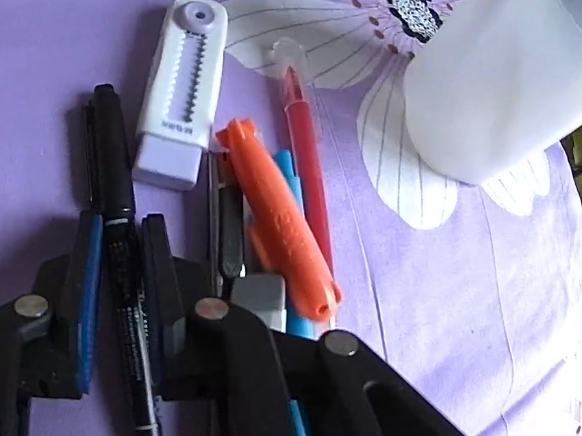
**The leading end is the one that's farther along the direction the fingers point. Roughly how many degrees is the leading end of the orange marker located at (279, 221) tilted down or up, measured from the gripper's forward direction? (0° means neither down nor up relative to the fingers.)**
47° up

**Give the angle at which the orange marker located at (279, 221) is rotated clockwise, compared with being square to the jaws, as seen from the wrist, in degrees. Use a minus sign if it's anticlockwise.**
-26

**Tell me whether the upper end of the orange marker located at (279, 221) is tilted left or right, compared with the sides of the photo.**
Left

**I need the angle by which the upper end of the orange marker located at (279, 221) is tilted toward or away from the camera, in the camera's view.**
5° away from the camera

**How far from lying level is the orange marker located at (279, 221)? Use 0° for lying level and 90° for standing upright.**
1°

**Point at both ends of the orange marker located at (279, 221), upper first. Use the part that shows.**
(230, 120) and (322, 323)

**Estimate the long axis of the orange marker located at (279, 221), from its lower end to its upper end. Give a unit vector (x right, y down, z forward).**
(-0.43, -0.90, 0.08)

